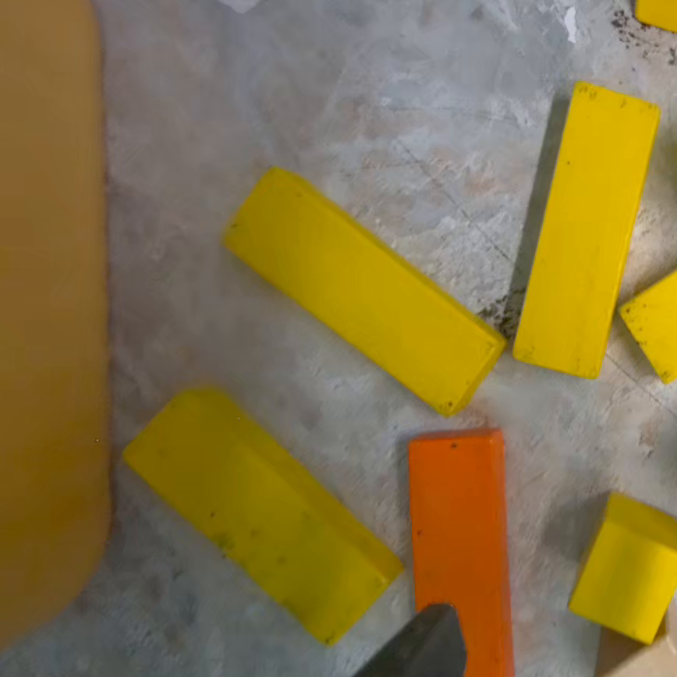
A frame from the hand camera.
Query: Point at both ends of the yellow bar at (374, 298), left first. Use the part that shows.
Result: (242, 192) and (482, 384)
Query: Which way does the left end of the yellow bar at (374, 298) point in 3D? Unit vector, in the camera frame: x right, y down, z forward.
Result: x=-0.70, y=-0.62, z=0.35
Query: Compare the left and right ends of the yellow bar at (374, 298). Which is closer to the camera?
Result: the right end
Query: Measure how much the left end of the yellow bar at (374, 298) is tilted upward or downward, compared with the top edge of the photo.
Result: 39 deg upward
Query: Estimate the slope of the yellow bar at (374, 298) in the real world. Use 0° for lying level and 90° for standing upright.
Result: 0 deg
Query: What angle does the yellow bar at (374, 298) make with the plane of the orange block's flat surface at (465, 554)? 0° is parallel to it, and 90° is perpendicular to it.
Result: 0 deg
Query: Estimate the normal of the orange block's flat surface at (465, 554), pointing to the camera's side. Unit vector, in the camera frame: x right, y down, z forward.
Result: x=-0.50, y=0.06, z=-0.87
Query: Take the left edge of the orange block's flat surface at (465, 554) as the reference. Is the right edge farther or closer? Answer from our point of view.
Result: closer
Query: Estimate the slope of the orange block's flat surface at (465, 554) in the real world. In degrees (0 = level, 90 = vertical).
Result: 0 deg
